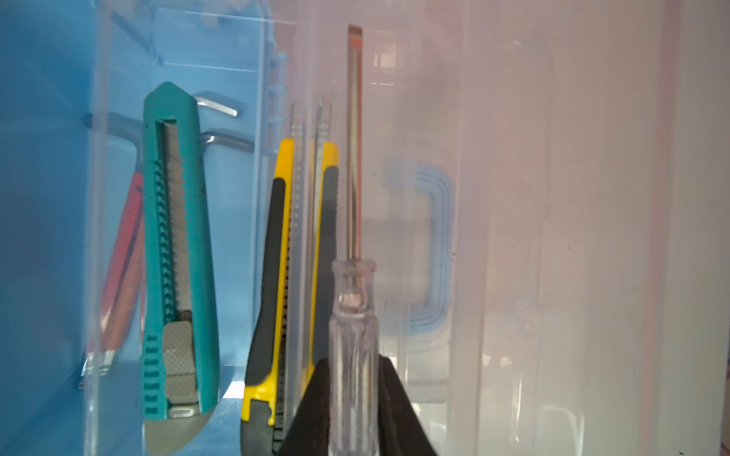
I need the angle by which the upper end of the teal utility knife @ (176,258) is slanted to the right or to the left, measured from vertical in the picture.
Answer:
2 degrees to the left
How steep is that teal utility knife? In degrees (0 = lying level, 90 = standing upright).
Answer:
2 degrees
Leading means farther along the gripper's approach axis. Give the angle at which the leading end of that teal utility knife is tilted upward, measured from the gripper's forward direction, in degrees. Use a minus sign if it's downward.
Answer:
61
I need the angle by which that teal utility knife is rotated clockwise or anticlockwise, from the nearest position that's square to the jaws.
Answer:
3 degrees anticlockwise
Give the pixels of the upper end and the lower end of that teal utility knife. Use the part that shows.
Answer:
(171,82) and (182,449)
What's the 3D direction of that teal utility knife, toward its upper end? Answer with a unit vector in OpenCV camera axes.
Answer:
x=-0.05, y=-1.00, z=0.02
